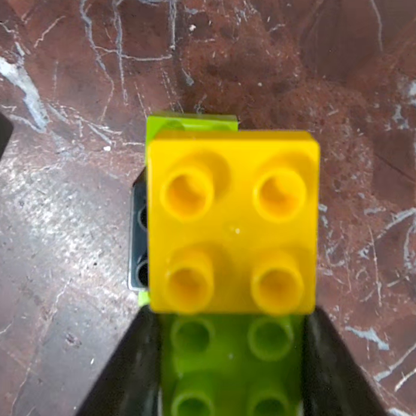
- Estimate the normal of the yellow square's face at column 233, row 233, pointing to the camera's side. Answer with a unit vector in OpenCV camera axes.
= (-0.04, 0.31, -0.95)
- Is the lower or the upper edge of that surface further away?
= The lower edge.
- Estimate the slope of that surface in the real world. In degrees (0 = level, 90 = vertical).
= 1 degree.
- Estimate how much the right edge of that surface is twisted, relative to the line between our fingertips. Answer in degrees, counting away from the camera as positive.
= 1
